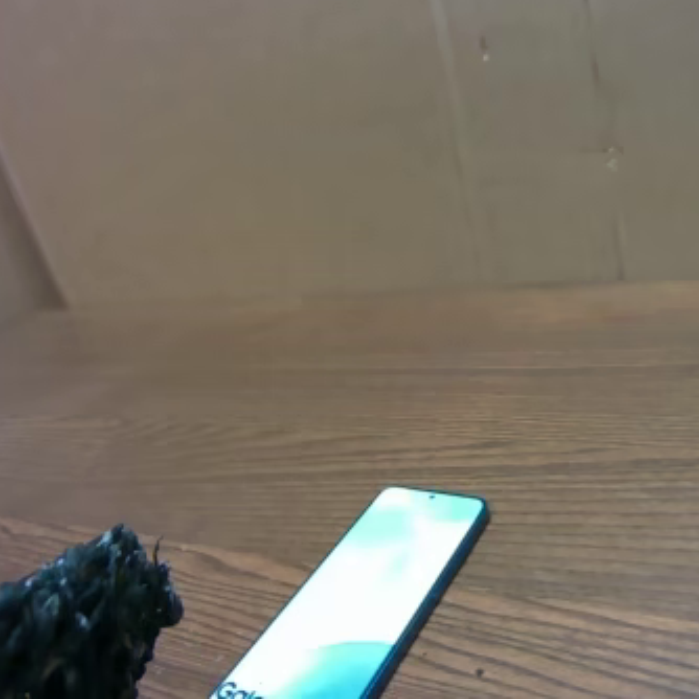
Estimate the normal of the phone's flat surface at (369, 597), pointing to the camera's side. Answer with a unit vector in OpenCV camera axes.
(-0.32, -0.87, -0.39)

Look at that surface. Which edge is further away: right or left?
Left

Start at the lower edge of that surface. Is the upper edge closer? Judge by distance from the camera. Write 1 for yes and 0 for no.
0

